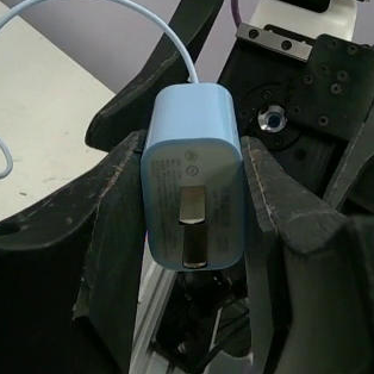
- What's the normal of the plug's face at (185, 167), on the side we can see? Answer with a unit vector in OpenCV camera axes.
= [-0.03, 0.48, -0.87]
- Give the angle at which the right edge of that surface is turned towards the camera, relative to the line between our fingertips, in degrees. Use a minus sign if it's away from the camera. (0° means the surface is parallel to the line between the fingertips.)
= -2
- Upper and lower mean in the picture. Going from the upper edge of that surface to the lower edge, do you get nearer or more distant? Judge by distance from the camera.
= More distant.
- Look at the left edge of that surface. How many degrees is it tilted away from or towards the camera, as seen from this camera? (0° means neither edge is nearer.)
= 2° away.
